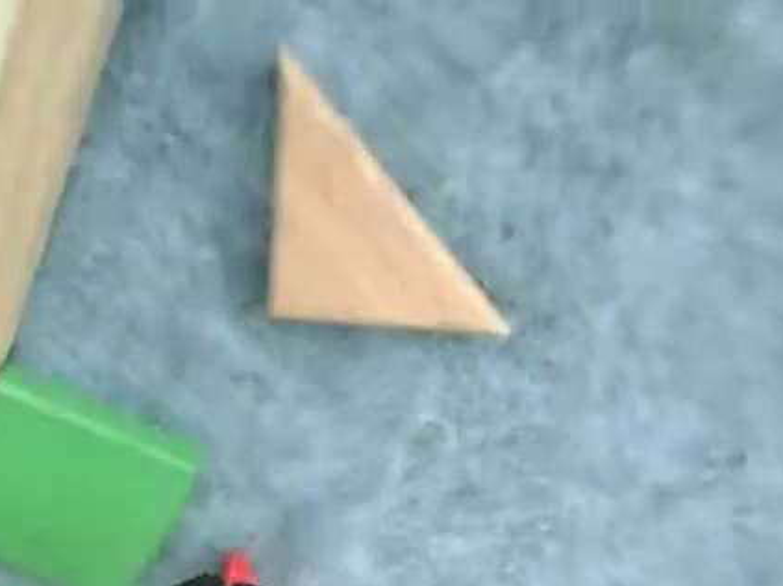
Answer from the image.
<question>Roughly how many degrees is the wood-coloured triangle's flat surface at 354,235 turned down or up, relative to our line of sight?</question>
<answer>15 deg down</answer>
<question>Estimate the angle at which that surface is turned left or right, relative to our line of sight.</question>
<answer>0 deg</answer>
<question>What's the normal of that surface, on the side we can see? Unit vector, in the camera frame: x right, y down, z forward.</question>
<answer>[0.04, 0.33, -0.94]</answer>
